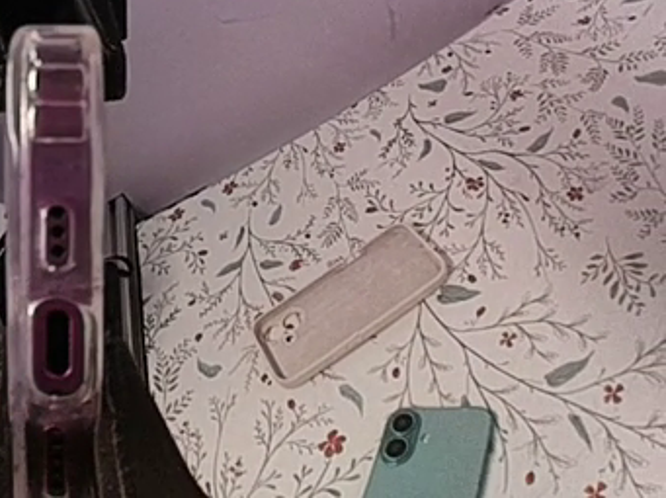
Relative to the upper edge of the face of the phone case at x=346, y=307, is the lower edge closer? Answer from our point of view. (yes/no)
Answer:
yes
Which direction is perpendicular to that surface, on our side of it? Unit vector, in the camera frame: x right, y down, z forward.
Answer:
(-0.36, -0.59, -0.72)
